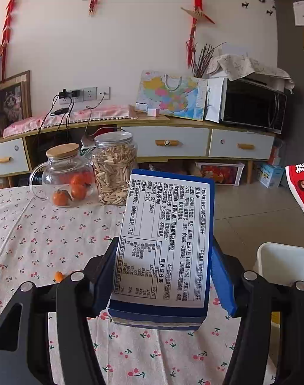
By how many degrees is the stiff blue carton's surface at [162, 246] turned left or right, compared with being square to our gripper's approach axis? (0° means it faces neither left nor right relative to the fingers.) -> 6° right
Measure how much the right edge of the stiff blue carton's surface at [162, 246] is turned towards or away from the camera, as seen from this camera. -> 5° away
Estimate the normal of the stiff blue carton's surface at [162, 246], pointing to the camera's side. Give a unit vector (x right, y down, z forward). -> [0.04, -0.42, -0.91]
